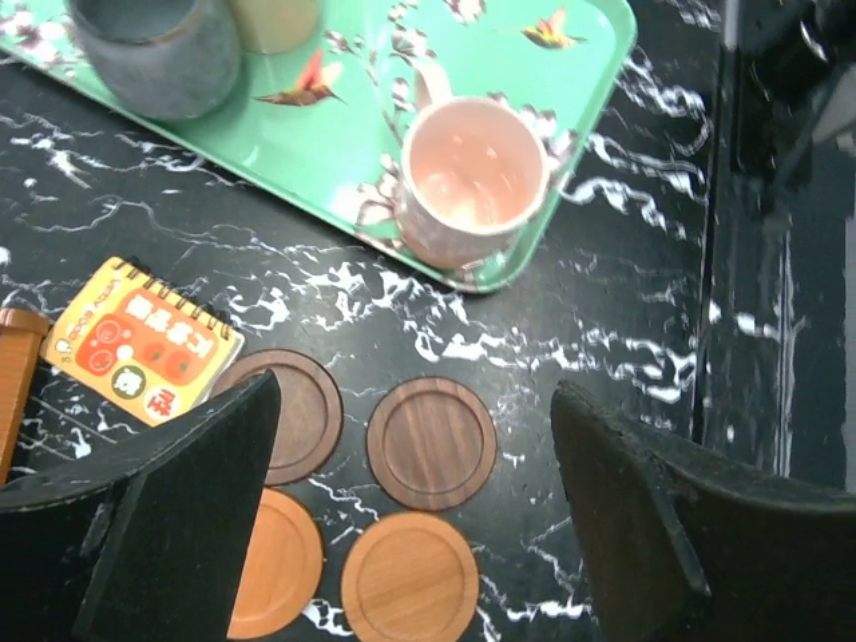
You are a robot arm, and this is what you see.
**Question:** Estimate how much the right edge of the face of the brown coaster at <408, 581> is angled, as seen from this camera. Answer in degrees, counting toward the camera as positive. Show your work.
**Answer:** Normal (right, down, forward): [0.15, -0.20, -0.97]
Result: -7

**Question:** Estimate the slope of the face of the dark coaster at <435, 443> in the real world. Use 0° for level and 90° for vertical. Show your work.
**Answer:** Normal (right, down, forward): [0.14, -0.22, -0.97]
Up: [0.15, -0.20, -0.97]
Result: 1 degree

